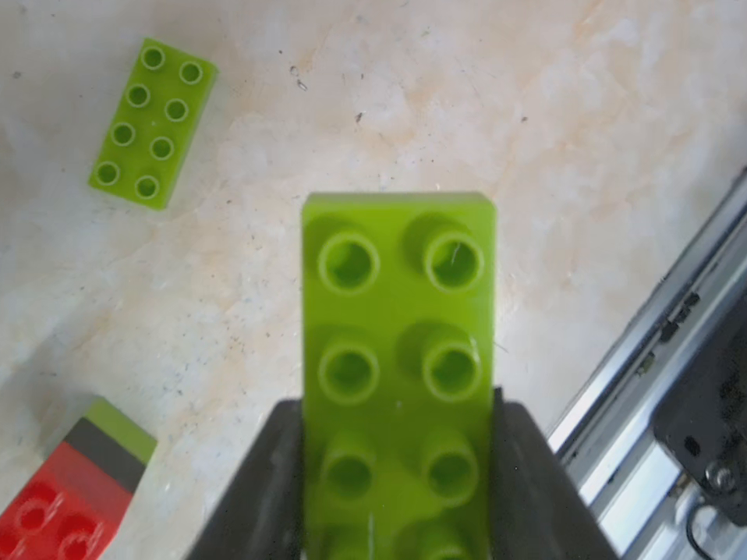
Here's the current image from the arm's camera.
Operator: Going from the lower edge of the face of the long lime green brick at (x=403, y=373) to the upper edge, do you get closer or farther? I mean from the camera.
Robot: Closer
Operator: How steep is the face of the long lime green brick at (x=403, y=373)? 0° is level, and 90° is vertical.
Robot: 14 degrees
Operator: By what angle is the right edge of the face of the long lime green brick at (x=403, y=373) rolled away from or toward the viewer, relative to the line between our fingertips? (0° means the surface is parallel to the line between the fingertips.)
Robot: Toward the viewer by 1 degree
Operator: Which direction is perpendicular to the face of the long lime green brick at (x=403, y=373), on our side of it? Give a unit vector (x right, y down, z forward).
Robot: [-0.03, 0.28, -0.96]
